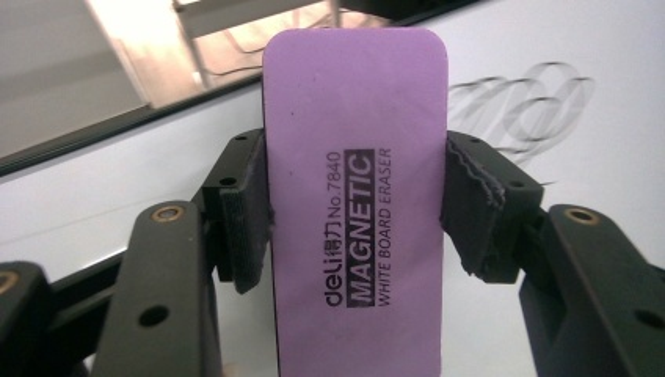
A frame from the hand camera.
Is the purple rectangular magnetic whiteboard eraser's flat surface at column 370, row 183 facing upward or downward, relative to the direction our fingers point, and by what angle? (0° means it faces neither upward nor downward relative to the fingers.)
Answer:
12 deg up
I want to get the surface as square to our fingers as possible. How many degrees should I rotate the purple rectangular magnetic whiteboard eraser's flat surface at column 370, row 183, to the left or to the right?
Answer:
Turn it 4 deg left
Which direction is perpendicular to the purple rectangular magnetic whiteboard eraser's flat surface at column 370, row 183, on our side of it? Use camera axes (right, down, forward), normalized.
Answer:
[0.06, 0.10, -0.99]
